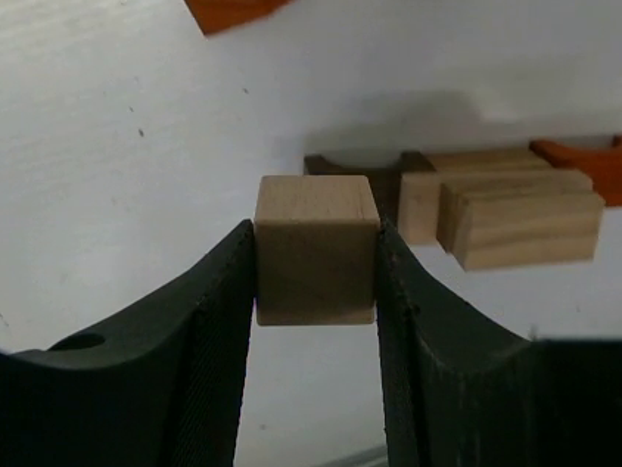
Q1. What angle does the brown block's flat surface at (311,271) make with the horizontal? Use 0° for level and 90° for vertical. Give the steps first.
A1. Normal (right, down, forward): (0.05, 0.46, -0.89)
Up: (0.13, 0.47, -0.87)
Result: 5°

